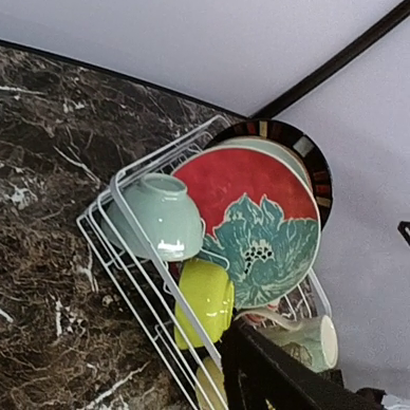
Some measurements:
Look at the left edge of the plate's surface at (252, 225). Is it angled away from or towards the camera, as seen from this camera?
away
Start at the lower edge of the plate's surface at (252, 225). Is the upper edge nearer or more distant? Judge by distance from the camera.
nearer
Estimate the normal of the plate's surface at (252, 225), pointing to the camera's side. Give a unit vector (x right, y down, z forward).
(-0.31, 0.31, -0.90)
